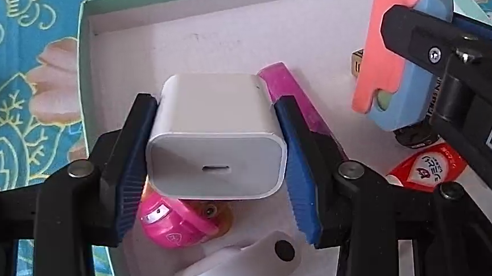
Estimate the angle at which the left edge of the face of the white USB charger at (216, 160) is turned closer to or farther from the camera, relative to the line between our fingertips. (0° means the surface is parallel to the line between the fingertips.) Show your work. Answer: Normal (right, down, forward): (0.09, 0.62, -0.78)
Line between the fingertips: (0.99, -0.02, 0.11)
Result: 0°
